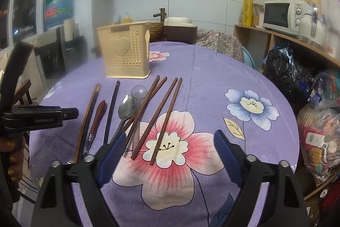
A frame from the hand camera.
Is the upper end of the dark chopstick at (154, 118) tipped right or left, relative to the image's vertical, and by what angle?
29 deg right.
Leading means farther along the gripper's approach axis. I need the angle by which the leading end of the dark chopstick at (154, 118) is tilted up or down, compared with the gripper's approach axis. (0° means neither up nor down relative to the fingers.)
18 deg up.
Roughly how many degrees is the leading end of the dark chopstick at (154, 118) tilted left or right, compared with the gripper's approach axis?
16 deg right.
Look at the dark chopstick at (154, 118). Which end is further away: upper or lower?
The upper end.
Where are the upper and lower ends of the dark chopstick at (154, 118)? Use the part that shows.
(177, 77) and (132, 159)
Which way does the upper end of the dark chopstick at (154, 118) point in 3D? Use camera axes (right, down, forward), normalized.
x=0.27, y=-0.62, z=0.74
